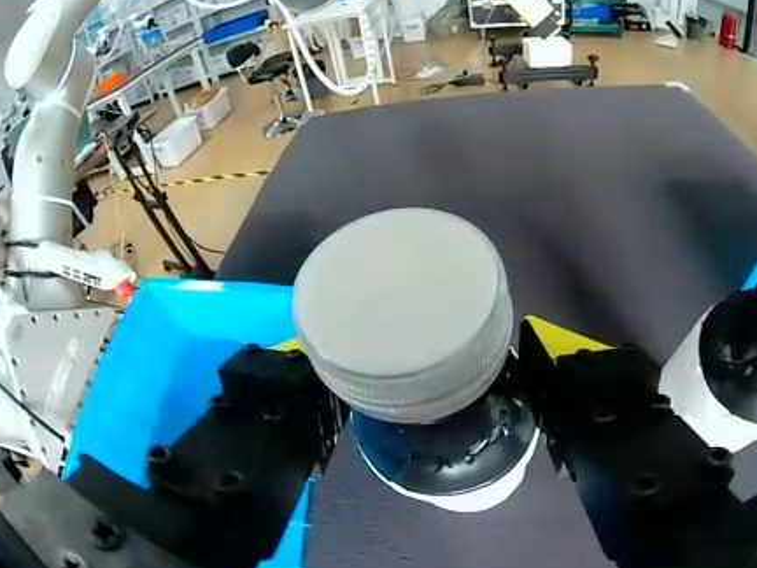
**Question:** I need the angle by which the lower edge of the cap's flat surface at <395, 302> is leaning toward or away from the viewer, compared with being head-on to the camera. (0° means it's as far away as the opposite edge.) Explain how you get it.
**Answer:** Normal (right, down, forward): (-0.23, -0.46, -0.86)
Result: 25° toward

